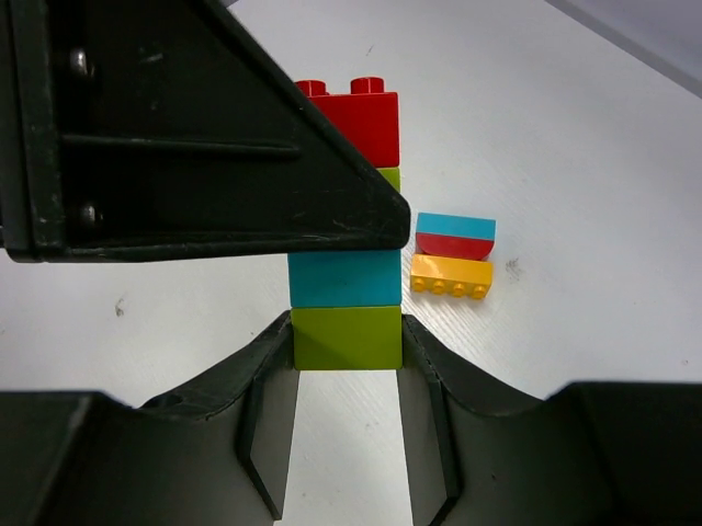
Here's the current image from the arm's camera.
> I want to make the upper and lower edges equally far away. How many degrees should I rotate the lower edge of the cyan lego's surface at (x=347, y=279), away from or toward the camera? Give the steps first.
Normal (right, down, forward): [-0.06, 0.16, -0.99]
Result: Turn it toward the camera by 11 degrees
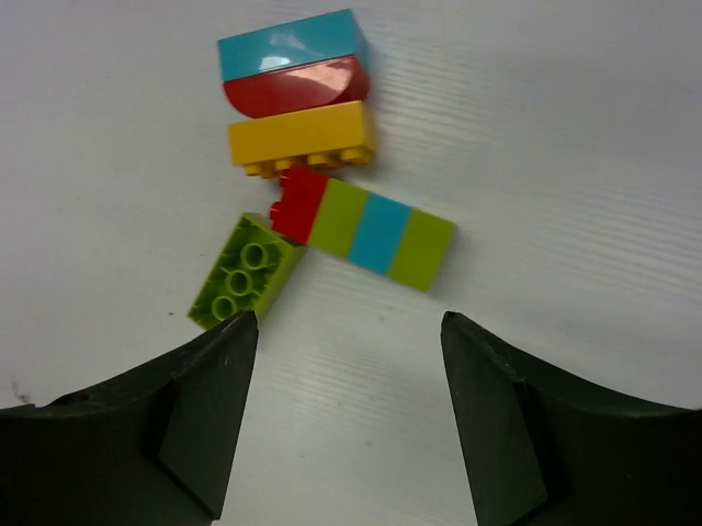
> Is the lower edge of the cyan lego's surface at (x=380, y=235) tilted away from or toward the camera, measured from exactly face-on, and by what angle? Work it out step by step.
Normal (right, down, forward): [-0.24, 0.11, -0.97]
Result: Away from the camera by 3 degrees
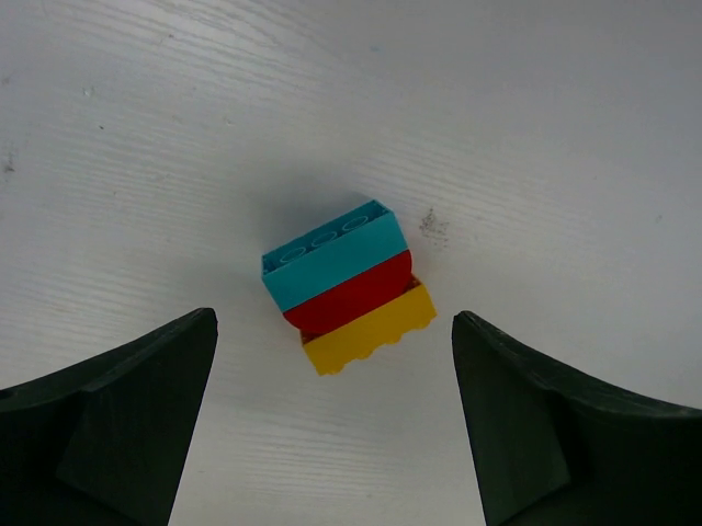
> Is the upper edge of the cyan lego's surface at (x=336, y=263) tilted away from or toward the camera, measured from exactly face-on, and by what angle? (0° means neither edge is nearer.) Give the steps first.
Normal (right, down, forward): [0.18, 0.28, -0.94]
Result: Toward the camera by 16 degrees
